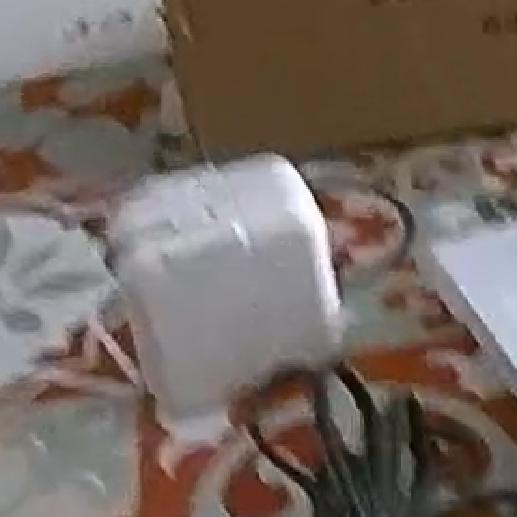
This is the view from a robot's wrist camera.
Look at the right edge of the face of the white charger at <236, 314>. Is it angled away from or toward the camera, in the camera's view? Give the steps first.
Normal (right, down, forward): (0.25, 0.54, -0.80)
Result: away from the camera
